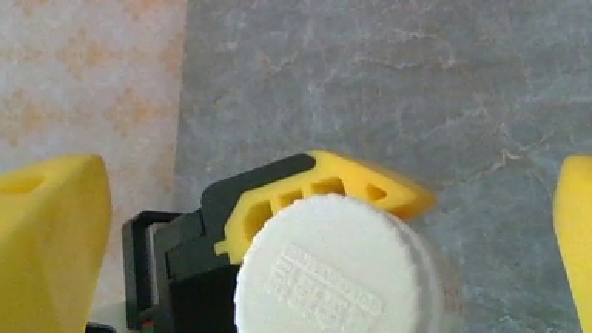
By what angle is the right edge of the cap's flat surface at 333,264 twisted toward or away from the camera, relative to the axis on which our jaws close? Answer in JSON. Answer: {"direction": "toward", "degrees": 18}
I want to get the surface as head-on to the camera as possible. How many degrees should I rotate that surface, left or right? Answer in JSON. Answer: {"turn": "right", "degrees": 18}
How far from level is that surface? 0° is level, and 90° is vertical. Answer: 39°
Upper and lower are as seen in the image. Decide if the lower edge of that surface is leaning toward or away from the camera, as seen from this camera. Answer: Toward
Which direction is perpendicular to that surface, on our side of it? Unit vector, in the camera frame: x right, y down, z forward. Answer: (-0.36, -0.27, -0.90)
